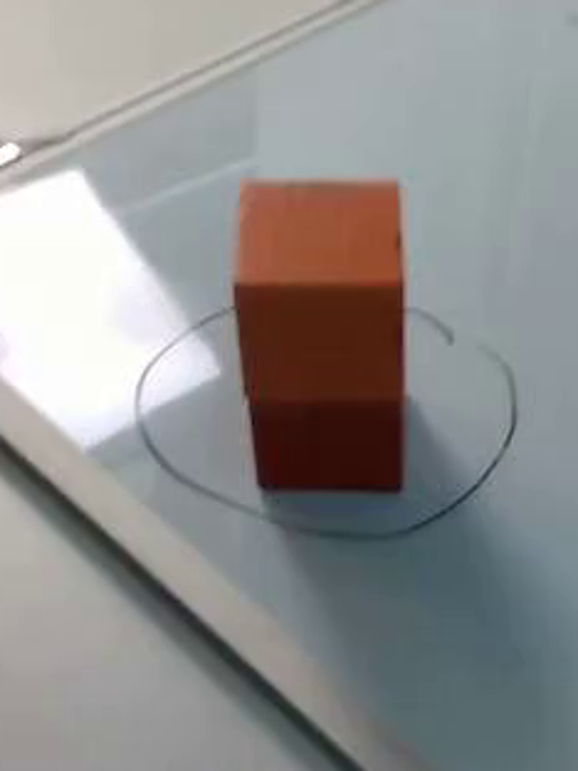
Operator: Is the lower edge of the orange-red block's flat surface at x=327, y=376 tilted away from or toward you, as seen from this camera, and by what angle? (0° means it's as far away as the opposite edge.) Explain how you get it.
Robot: Normal (right, down, forward): x=-0.03, y=0.74, z=-0.68
Result: 47° away
